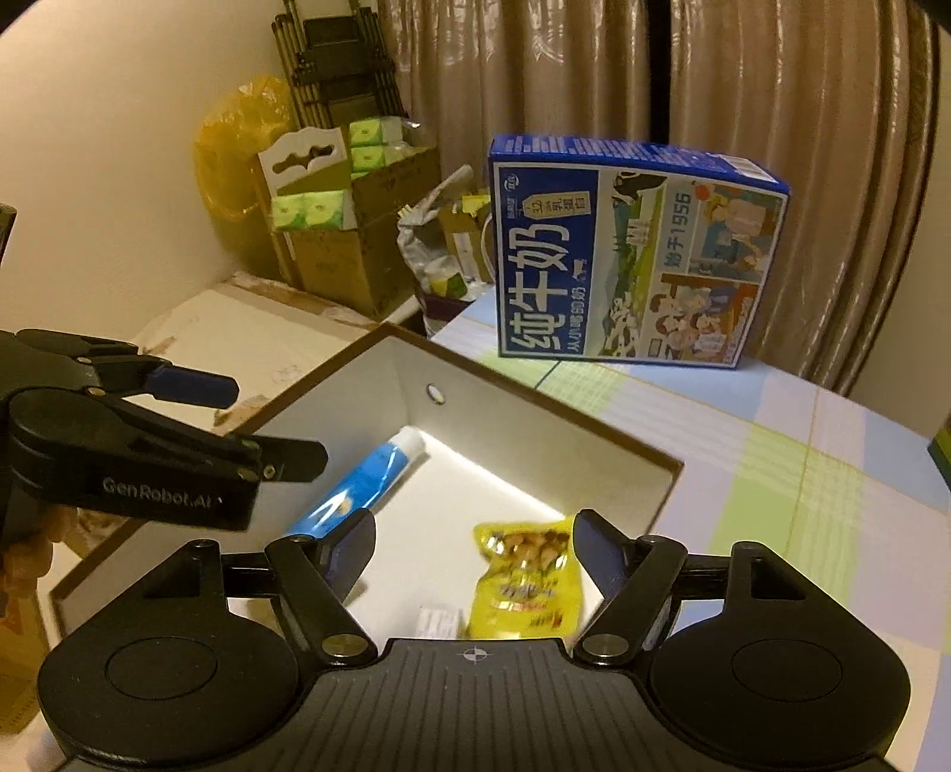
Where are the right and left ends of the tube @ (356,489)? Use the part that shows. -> (421,435) and (293,542)
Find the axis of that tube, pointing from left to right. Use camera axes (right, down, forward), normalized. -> [0.74, -0.60, 0.30]
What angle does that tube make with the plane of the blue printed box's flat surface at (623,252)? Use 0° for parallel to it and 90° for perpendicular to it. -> 46°
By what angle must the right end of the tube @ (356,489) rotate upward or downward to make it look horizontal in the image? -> turn it 40° down
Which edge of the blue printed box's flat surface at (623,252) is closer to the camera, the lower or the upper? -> upper
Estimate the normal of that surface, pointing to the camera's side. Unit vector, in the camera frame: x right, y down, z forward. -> [-0.12, 0.68, -0.72]
